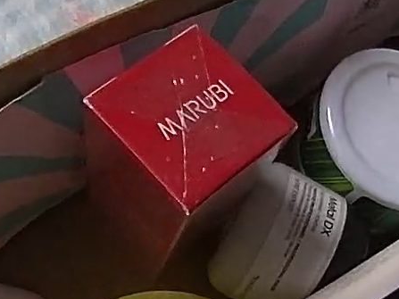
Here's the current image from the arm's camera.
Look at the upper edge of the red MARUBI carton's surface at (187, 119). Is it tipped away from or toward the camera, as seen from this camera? Away from the camera.
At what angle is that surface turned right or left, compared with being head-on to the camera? Right by 9 deg.
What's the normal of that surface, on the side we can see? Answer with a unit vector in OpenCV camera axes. [0.17, -0.41, -0.90]
